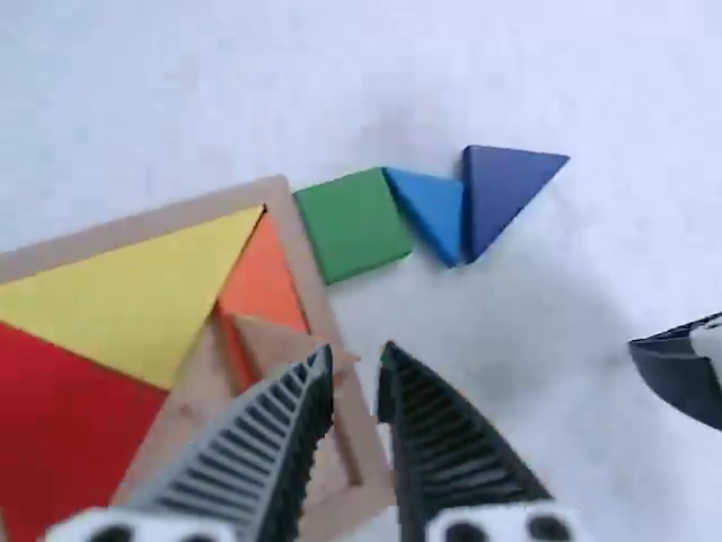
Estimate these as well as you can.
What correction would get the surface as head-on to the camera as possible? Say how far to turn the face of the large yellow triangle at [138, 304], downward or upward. turn it 7 deg downward
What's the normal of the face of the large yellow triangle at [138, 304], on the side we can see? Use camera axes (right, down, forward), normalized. x=0.25, y=-0.18, z=-0.95
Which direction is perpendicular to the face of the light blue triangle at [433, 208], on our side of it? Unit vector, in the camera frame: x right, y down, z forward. x=0.24, y=-0.18, z=-0.95
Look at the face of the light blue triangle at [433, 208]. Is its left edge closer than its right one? yes
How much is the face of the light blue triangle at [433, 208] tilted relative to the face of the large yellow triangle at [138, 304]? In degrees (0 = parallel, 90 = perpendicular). 1 deg
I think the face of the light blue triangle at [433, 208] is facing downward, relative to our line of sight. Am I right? no
